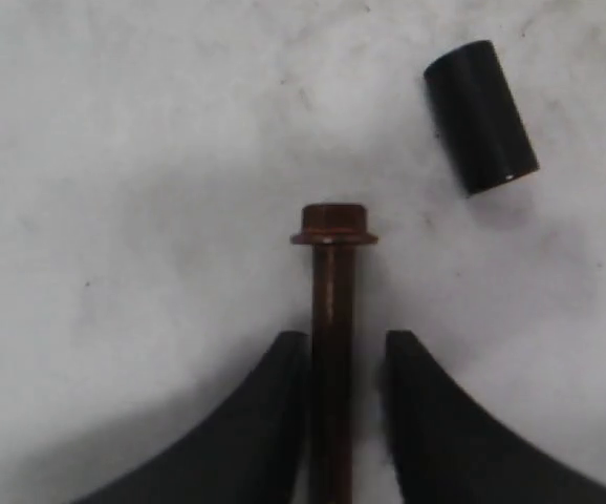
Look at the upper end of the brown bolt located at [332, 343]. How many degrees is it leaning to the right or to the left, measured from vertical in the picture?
right by 1 degree
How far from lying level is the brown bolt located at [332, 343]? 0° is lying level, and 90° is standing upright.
5 degrees
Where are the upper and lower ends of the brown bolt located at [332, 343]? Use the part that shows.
[333, 203] and [331, 503]
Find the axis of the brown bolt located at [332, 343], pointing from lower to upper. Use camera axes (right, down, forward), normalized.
(0.01, -1.00, -0.05)
